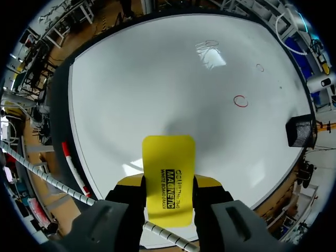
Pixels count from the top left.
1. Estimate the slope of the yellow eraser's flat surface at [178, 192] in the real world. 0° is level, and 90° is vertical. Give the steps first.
Normal (right, down, forward): [0.00, -0.08, -1.00]
Up: [-0.02, -0.10, -1.00]
Result: 2 degrees
